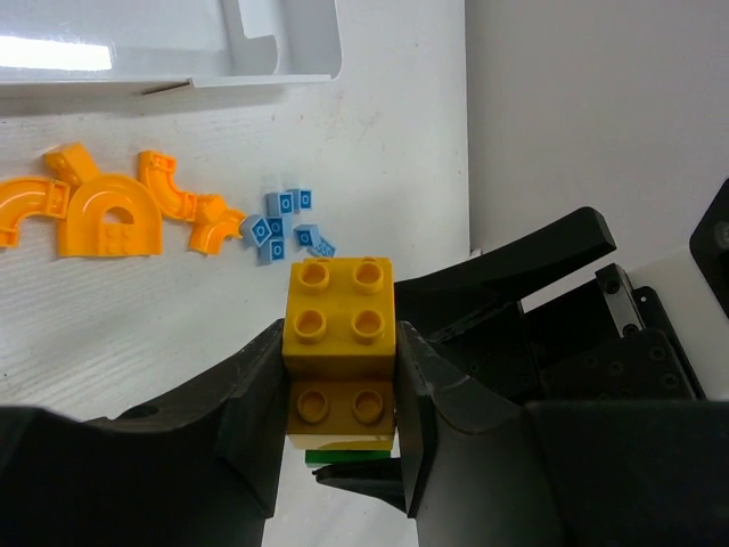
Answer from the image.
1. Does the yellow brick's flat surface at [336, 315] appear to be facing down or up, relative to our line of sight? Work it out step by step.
Normal (right, down, forward): x=0.02, y=-0.56, z=-0.83
Result: up
